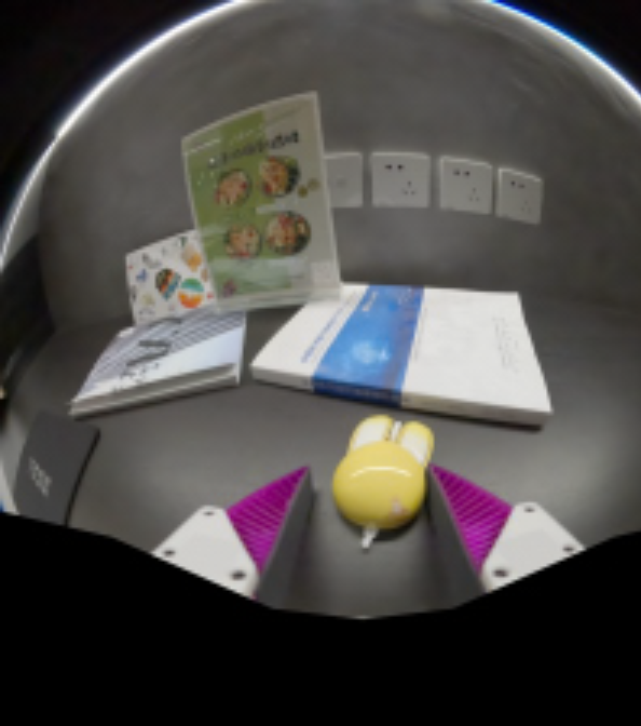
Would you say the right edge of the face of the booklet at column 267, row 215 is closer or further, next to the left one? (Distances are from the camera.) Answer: closer
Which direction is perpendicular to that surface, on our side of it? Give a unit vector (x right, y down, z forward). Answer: [-0.17, 0.59, -0.79]
